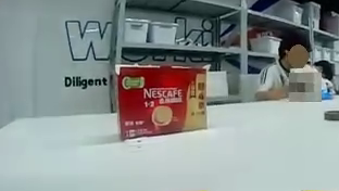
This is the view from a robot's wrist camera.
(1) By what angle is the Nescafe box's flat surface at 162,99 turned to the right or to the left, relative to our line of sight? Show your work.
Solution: Normal (right, down, forward): (0.38, 0.06, -0.92)
Result: 21° right
